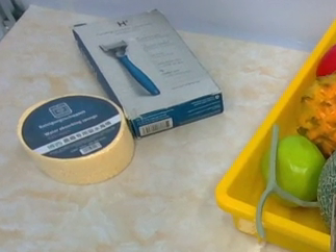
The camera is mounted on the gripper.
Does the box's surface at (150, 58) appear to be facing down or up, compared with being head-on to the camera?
up
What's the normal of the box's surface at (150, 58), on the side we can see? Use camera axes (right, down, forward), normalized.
[-0.16, -0.73, -0.66]
